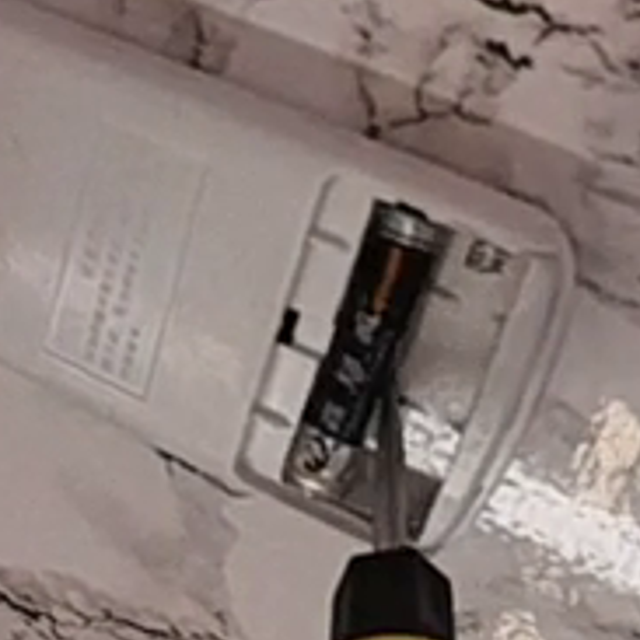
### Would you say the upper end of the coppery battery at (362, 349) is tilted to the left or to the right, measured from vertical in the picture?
Right.

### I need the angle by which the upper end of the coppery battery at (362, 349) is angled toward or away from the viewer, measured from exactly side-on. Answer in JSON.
{"direction": "toward", "degrees": 21}

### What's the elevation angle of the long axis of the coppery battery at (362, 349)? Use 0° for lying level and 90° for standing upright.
2 degrees.

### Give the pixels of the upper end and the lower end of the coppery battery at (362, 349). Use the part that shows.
(413, 208) and (311, 489)

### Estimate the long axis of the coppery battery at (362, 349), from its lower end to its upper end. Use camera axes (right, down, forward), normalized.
(0.31, -0.89, -0.34)

